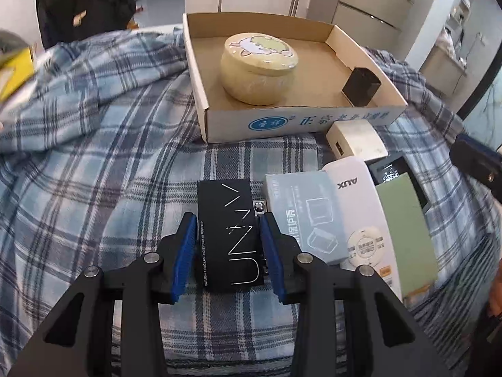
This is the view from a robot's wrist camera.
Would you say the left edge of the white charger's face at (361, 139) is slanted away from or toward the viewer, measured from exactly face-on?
Toward
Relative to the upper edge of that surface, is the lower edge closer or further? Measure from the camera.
Closer
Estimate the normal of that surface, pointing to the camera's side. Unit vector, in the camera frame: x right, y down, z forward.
[0.18, -0.40, -0.90]
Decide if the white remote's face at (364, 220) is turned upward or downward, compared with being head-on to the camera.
Up
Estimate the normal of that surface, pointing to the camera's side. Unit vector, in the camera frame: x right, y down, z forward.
[-0.31, -0.40, -0.86]
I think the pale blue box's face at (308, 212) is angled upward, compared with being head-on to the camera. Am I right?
Yes
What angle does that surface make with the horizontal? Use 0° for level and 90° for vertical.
4°
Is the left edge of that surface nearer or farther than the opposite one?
Nearer
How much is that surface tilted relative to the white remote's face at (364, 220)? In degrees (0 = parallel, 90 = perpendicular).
24°
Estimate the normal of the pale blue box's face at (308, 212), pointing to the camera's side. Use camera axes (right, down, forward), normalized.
[0.10, -0.44, -0.89]
